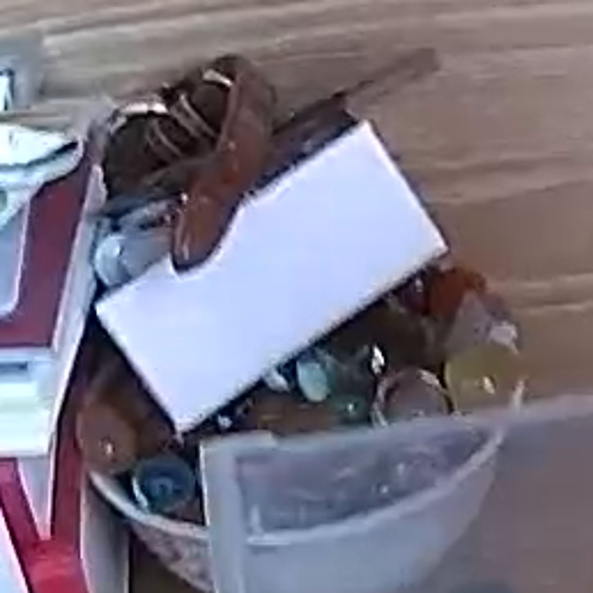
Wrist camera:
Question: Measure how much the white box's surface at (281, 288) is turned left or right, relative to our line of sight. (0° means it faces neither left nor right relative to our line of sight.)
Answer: 5° right

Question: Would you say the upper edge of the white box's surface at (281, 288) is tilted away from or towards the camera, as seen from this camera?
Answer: towards

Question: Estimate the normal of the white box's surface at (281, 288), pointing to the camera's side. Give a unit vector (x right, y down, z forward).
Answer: x=0.09, y=0.22, z=-0.97

